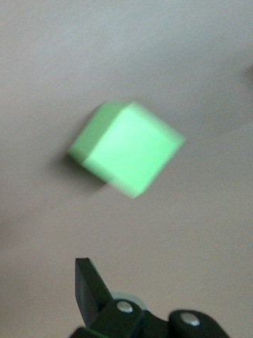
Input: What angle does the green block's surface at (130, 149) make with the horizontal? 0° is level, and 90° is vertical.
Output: 2°.
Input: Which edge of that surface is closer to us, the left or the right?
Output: Left.
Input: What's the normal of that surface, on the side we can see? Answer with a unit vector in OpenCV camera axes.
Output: [0.35, 0.22, -0.91]
